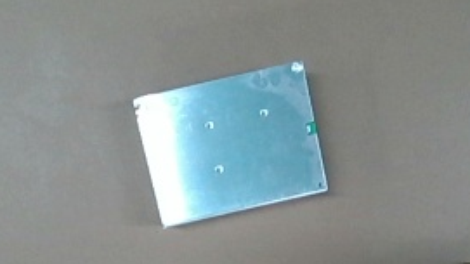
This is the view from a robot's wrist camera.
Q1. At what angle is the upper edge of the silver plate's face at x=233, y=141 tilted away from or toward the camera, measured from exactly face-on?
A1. away by 2°

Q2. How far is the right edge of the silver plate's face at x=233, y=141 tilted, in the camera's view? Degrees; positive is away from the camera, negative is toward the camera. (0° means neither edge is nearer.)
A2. 2

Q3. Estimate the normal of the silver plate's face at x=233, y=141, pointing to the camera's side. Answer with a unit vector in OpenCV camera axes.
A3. (0.04, -0.05, -1.00)

